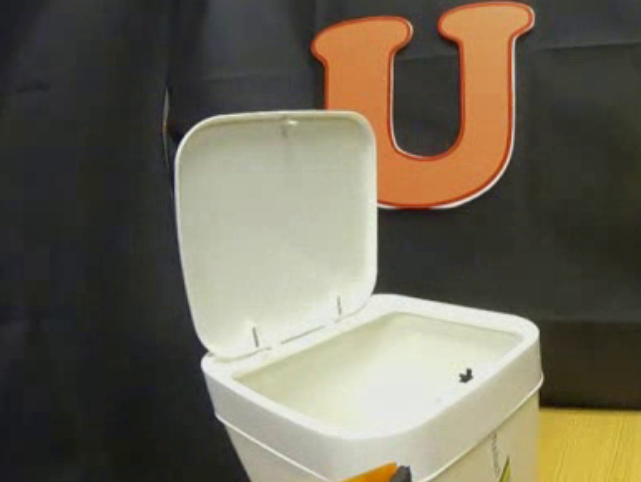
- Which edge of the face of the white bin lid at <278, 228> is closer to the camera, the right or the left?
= left
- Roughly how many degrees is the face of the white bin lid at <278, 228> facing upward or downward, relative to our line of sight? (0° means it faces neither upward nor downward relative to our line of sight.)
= 10° down
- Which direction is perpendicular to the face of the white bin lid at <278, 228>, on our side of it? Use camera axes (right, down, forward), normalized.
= [0.68, 0.15, -0.72]
